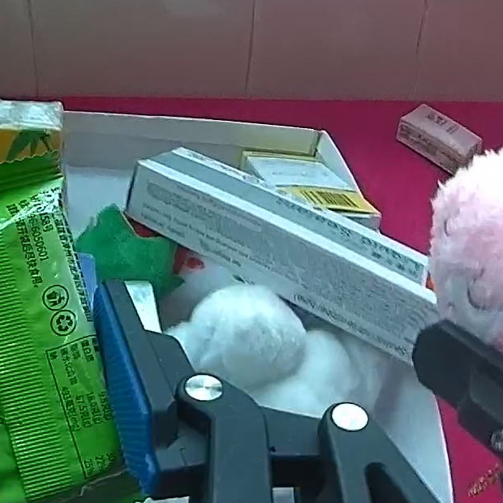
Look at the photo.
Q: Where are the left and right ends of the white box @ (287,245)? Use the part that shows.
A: (135,169) and (433,324)
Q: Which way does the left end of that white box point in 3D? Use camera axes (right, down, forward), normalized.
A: (-0.86, -0.45, 0.22)
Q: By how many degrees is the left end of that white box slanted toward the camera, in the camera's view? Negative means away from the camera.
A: -11
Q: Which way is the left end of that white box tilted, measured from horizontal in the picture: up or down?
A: Up.
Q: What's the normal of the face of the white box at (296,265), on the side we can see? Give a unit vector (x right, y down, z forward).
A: (-0.39, 0.32, -0.86)
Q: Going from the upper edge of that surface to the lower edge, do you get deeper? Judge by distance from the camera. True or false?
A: True.
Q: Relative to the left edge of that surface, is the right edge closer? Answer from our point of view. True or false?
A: True.
